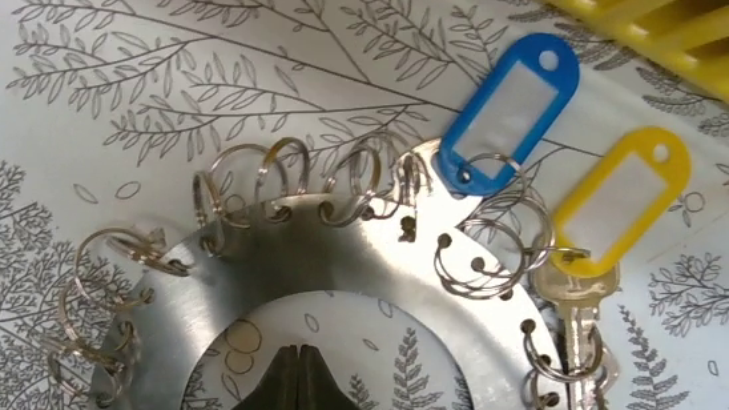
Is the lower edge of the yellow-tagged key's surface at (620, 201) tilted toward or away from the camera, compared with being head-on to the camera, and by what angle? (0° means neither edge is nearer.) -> Toward the camera by 3°
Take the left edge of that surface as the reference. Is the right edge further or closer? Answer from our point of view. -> Further
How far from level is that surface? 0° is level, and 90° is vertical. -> 2°
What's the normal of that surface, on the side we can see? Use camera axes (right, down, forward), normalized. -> (0.09, -0.07, -0.99)
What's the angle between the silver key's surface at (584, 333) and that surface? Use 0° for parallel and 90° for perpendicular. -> 6°
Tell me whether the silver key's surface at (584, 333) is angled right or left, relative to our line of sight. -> Right
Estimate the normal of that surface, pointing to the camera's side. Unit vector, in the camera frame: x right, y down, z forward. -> (0.17, 0.01, -0.99)
